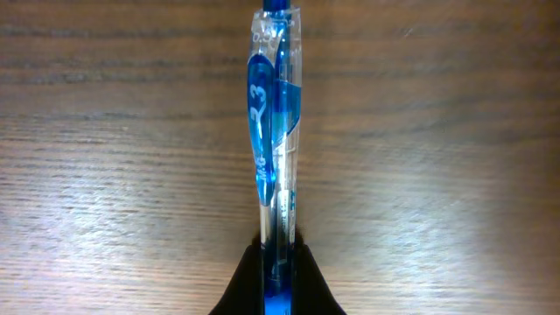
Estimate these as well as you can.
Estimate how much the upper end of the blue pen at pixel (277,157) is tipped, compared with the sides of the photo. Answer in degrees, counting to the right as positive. 0
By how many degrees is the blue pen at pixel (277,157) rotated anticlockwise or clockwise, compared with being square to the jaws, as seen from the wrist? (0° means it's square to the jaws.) 1 degree anticlockwise
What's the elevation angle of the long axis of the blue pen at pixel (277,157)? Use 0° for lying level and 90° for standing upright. 5 degrees
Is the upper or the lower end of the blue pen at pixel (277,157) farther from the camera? lower
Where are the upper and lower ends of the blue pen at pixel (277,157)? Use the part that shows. (275,0) and (278,314)
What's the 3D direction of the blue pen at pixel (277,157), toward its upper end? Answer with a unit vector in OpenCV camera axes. [0.00, -0.95, -0.31]
